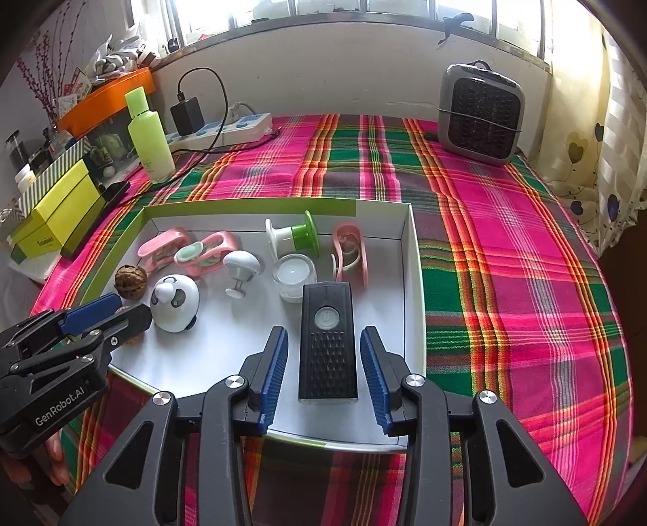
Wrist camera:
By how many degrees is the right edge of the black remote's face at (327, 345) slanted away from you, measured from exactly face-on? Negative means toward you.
-5
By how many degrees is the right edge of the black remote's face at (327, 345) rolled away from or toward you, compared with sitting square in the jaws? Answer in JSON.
{"direction": "toward", "degrees": 6}
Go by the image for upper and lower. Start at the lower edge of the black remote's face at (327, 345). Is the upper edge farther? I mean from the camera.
yes
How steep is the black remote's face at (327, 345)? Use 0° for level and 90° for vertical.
1 degree
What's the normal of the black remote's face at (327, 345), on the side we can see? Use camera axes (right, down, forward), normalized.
[-0.09, -0.63, -0.77]
